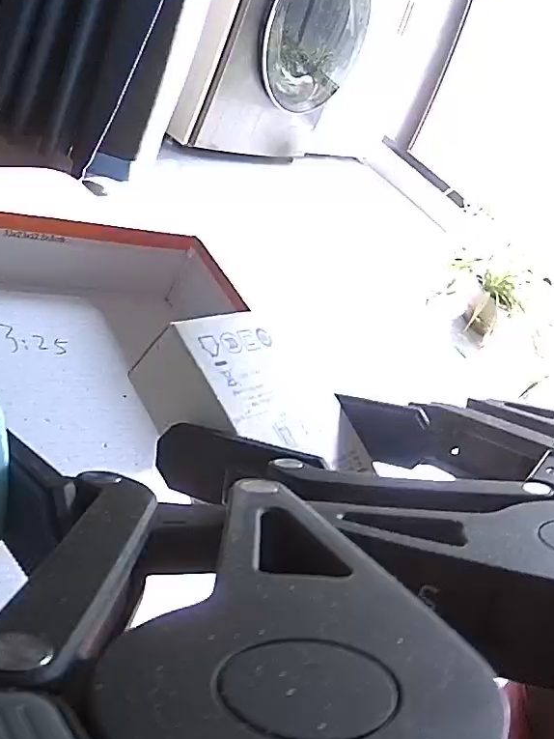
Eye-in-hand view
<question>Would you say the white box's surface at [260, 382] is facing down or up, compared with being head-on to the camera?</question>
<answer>up</answer>
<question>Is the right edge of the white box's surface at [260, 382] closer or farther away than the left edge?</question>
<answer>farther away</answer>
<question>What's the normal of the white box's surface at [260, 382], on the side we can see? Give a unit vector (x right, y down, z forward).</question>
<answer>x=0.62, y=-0.59, z=-0.52</answer>
